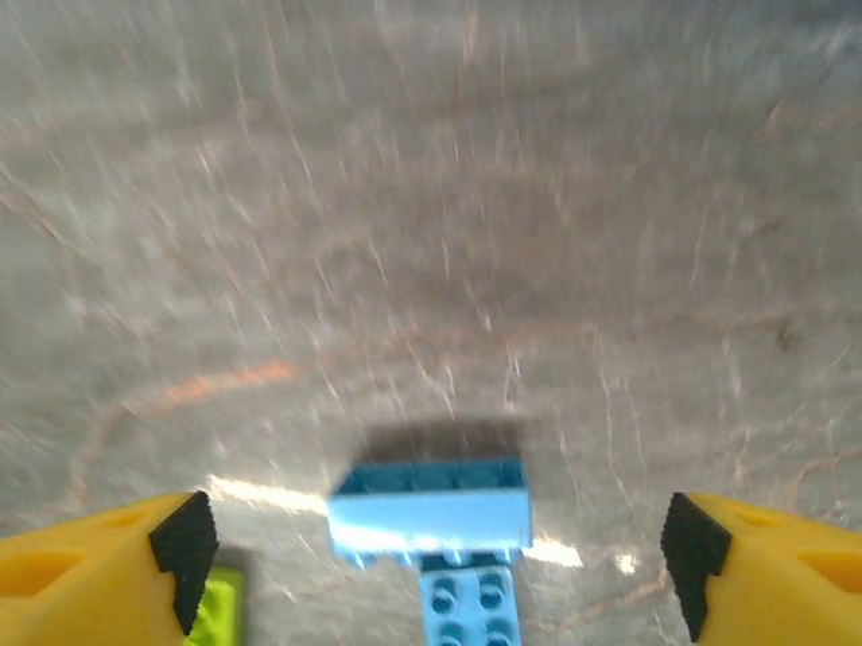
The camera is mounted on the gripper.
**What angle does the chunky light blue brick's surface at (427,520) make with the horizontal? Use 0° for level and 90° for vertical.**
1 degree

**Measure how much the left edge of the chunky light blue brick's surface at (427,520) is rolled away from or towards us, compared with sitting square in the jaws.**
5 degrees away from us

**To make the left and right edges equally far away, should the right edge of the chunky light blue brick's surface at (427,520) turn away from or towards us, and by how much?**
Turn it 6 degrees away from us

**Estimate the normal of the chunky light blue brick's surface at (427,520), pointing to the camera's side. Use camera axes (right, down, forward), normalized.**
(-0.09, 0.05, -0.99)

